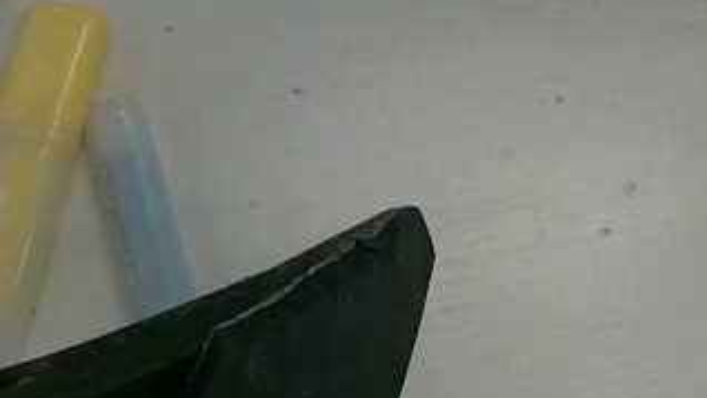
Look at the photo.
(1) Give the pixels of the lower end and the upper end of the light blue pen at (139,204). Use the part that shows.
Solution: (171,309) and (108,97)
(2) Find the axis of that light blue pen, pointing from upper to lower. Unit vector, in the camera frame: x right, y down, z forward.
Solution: [0.31, 0.91, -0.26]
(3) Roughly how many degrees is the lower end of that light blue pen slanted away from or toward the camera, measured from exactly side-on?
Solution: 18 degrees toward the camera
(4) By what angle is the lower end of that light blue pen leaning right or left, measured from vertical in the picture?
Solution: 17 degrees right
